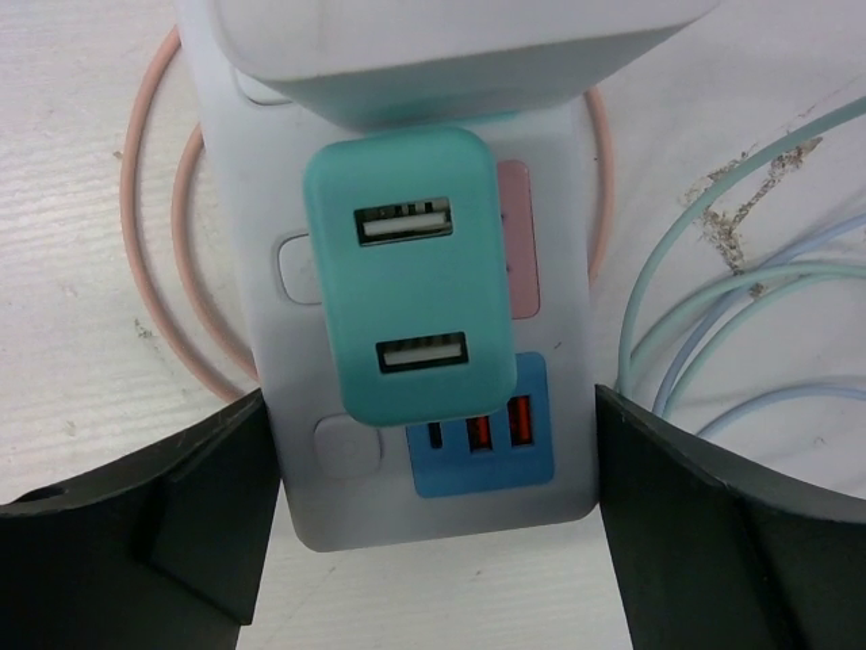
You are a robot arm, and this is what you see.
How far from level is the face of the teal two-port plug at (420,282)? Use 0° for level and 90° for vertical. 1 degree
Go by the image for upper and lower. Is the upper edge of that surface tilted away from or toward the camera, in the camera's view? Toward the camera
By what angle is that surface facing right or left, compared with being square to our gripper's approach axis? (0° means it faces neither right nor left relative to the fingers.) 5 degrees right
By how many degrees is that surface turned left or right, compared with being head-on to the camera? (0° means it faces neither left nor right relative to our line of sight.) 2 degrees right
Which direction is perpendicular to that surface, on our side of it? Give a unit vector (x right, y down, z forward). (0.06, 0.23, -0.97)
